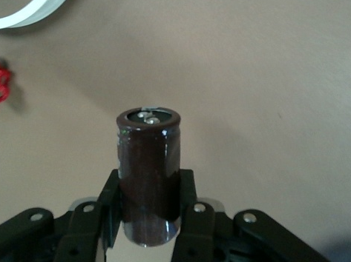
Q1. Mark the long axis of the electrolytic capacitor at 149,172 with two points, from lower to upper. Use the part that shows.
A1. 149,246 and 149,107

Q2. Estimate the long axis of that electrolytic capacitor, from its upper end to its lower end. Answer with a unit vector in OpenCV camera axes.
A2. (-0.02, 0.93, 0.36)

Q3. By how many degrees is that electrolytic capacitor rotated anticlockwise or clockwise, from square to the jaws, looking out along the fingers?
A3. Clockwise by 2°.

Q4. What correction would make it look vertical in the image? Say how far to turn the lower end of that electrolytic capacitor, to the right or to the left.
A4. 0°.

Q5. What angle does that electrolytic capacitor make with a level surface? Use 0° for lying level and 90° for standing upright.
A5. 3°.

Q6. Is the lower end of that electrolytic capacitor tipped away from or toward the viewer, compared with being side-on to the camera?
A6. Away from the viewer.

